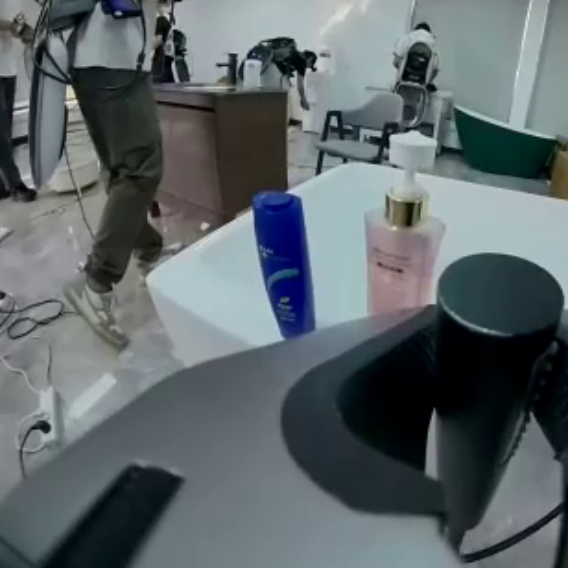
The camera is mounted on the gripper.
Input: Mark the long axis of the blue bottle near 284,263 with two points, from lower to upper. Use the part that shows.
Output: 300,336 and 274,191
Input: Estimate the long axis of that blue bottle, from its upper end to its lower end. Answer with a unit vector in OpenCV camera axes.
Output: (0.17, 0.78, 0.60)
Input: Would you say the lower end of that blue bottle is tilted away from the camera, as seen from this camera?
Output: Yes
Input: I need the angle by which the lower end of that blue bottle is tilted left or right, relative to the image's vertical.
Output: 10 degrees right
